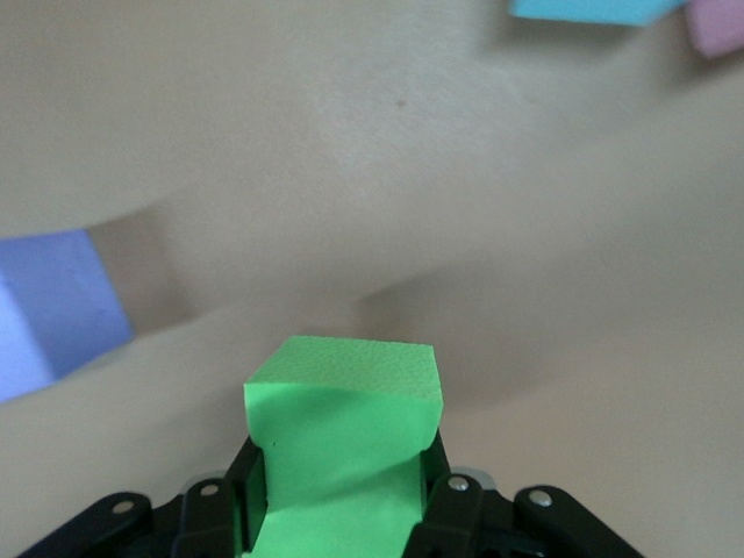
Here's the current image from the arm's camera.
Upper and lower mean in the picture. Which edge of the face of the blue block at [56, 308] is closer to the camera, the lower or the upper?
Lower
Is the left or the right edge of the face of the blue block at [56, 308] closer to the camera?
Left
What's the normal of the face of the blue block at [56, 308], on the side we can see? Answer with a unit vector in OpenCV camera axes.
(0.94, -0.30, -0.18)
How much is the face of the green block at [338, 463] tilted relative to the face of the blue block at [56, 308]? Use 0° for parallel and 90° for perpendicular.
87 degrees
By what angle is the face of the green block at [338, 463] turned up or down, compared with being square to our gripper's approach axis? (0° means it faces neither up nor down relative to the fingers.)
3 degrees down
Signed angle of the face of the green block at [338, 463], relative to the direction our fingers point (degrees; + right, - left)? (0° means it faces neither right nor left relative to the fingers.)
-4
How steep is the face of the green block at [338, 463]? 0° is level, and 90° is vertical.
4 degrees
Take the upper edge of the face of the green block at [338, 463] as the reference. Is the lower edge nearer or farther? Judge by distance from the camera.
Farther
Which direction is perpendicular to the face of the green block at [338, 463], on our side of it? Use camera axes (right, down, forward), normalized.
(-0.07, 0.17, -0.98)
